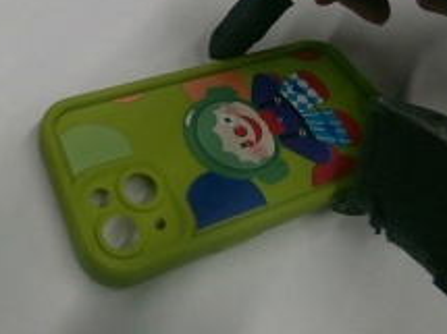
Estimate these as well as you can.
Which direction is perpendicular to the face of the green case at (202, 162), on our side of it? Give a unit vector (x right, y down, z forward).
[0.29, -0.51, -0.81]
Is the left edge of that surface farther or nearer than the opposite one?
Nearer
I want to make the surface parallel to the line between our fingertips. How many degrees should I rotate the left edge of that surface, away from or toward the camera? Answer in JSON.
{"turn": "away", "degrees": 5}
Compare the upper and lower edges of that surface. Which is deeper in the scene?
Upper
